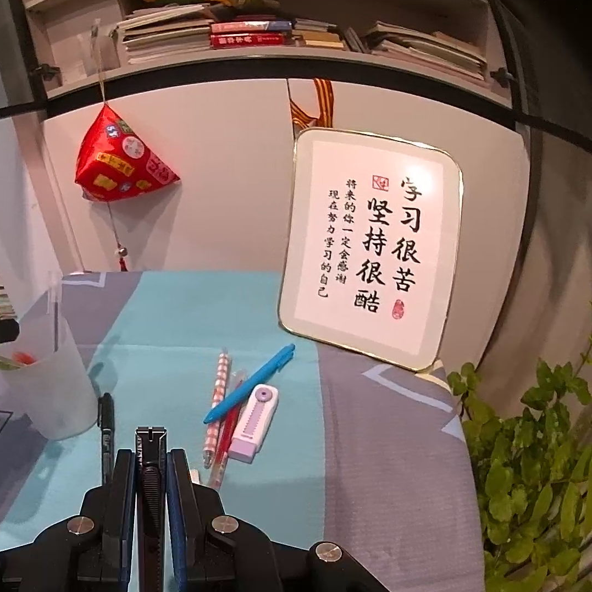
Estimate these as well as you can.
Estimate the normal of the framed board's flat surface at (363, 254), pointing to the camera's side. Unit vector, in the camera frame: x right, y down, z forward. (-0.23, 0.06, -0.97)
